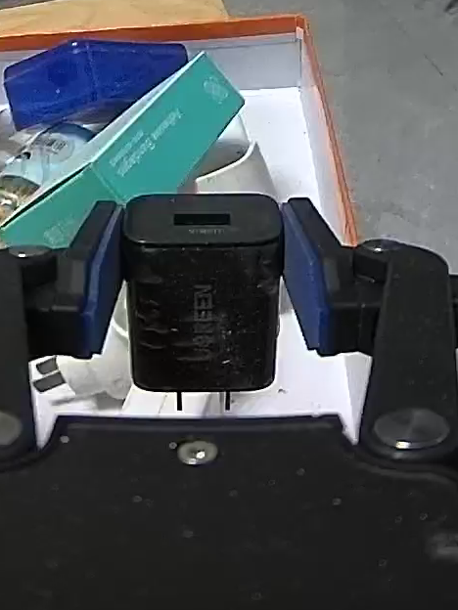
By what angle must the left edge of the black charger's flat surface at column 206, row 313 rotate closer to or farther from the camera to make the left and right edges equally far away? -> Turn it 2 deg farther from the camera.
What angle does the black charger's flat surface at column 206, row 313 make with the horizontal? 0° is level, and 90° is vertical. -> 66 deg.
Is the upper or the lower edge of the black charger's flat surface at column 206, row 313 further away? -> Lower.
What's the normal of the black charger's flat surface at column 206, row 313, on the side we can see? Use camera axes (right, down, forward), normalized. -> [0.06, 0.47, -0.88]
